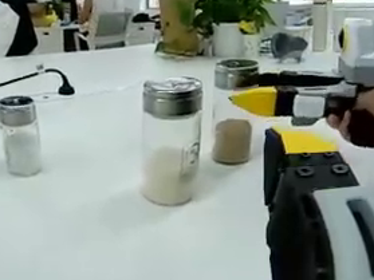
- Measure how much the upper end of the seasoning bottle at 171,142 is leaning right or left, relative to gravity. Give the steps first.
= Ends: upper 173,78; lower 167,205
Axis, lower to upper (right, down, forward): [0.04, -0.90, -0.44]
Up: [0.03, -0.89, -0.45]
Result: 0 degrees
